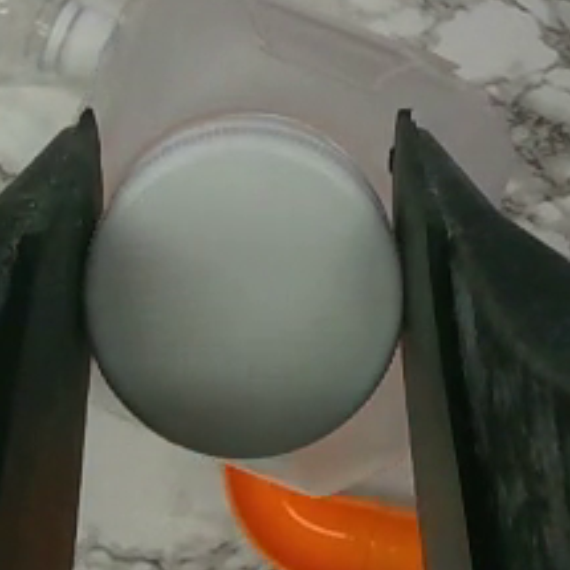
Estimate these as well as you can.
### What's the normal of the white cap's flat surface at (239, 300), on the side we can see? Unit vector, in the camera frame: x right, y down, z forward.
(0.04, 0.14, -0.99)

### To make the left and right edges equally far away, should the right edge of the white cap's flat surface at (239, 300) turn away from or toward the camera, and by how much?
0 degrees.

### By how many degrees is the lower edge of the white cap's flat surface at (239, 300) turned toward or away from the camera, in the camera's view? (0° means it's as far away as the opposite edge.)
9 degrees away from the camera.

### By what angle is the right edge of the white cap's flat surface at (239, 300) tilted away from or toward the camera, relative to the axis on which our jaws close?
3 degrees away from the camera.

